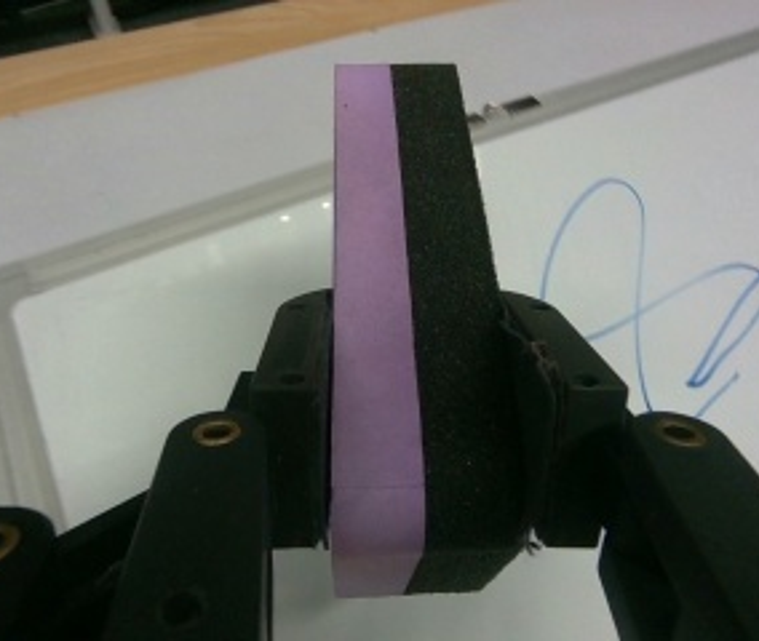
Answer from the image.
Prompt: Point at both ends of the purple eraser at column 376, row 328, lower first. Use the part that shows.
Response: column 383, row 594 and column 369, row 65

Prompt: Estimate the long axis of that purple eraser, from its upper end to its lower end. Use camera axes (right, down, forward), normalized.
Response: [0.03, 0.86, -0.50]

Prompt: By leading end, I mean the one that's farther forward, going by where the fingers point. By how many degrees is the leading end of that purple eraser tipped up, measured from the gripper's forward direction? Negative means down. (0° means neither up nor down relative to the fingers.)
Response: 42

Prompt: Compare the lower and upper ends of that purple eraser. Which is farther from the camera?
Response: upper

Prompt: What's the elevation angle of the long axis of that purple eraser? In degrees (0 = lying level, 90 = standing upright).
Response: 6°

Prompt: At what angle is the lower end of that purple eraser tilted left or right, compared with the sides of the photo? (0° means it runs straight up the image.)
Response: right by 2°

